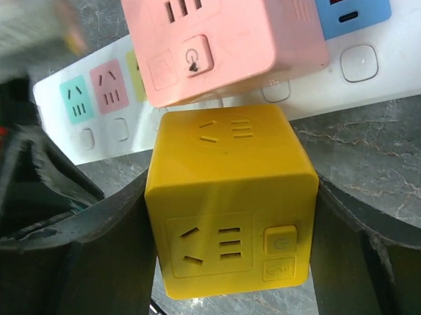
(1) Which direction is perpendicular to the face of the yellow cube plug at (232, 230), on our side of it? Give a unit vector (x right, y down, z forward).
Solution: [0.04, 0.47, -0.88]
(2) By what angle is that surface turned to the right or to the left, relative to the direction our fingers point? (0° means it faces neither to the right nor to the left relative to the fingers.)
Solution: 7 deg right.
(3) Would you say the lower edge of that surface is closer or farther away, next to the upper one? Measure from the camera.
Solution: Farther away.
